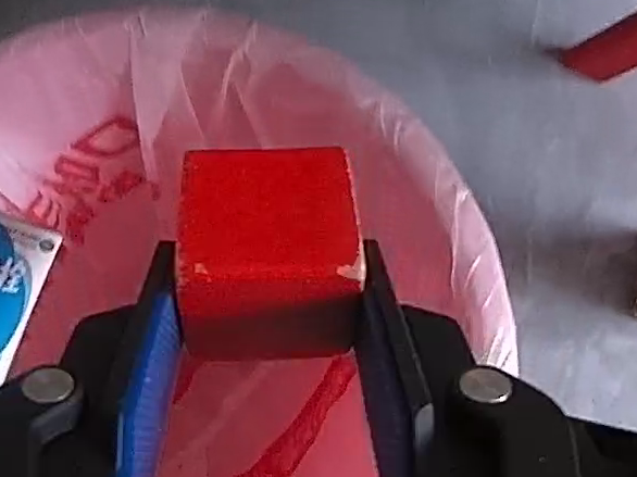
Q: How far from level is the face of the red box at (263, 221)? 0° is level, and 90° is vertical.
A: 23 degrees.
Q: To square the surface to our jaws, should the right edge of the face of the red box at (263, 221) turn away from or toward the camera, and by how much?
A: Turn it away from the camera by 1 degree.
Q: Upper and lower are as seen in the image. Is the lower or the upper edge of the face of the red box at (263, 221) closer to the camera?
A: Lower.
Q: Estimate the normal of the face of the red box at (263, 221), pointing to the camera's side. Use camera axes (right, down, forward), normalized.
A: x=0.05, y=-0.58, z=-0.82
